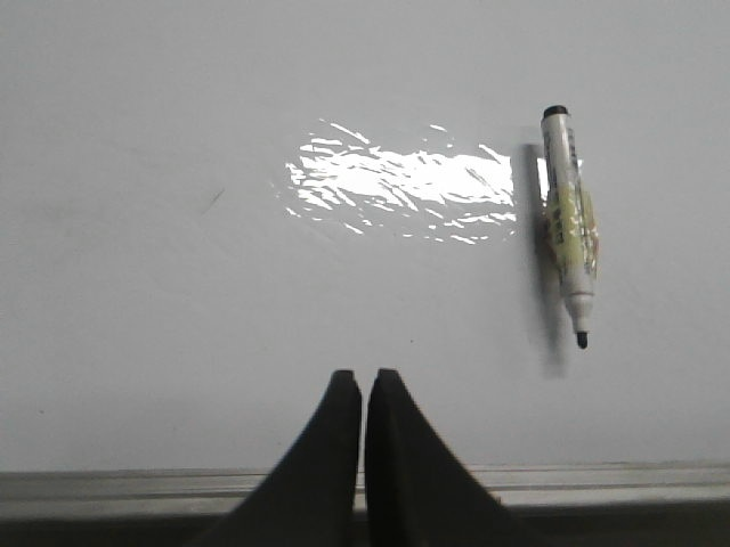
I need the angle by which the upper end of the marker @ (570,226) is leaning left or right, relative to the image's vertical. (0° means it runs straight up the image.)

left by 7 degrees

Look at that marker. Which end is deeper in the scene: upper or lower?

the upper end

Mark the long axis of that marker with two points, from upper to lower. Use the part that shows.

(557,105) and (585,348)

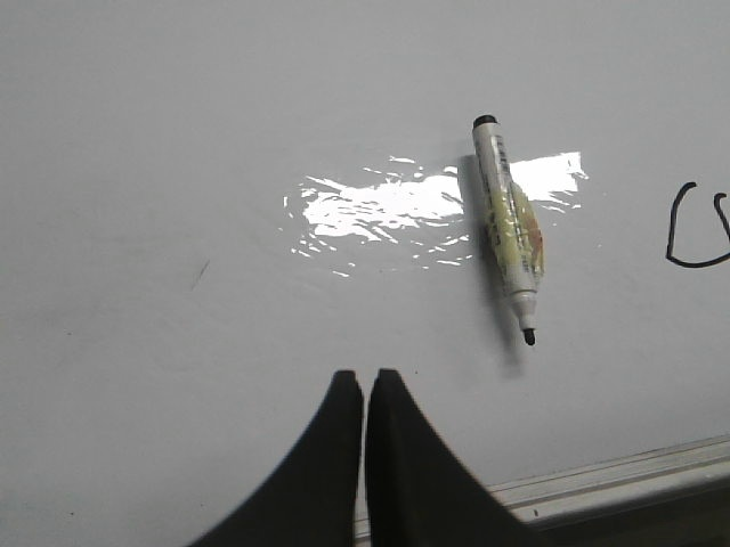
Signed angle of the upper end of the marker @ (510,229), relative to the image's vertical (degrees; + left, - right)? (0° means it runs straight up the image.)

13

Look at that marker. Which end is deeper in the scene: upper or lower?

the upper end

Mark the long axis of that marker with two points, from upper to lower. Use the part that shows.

(484,115) and (538,343)

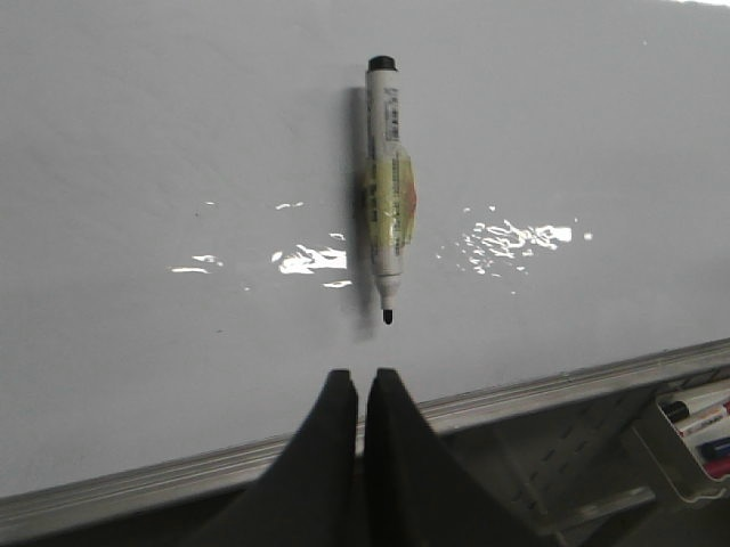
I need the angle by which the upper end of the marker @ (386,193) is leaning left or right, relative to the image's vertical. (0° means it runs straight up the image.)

left by 2 degrees

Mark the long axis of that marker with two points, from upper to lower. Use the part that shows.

(382,56) and (390,324)

